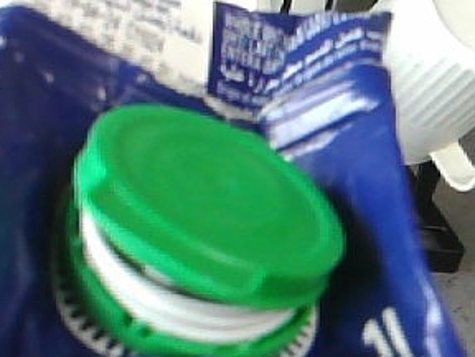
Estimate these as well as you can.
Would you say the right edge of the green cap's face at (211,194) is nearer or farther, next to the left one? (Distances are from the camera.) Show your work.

Normal (right, down, forward): [0.41, -0.76, -0.51]
Result: Farther.

